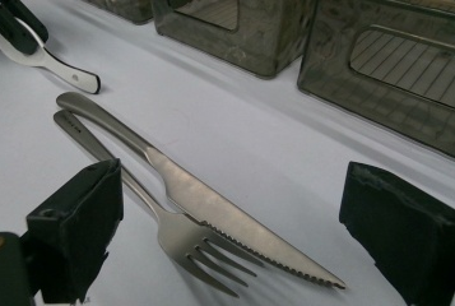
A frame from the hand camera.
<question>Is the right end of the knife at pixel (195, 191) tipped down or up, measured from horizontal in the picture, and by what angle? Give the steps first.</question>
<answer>Ends: right (335, 302); left (65, 88)
Result: down by 38 deg</answer>
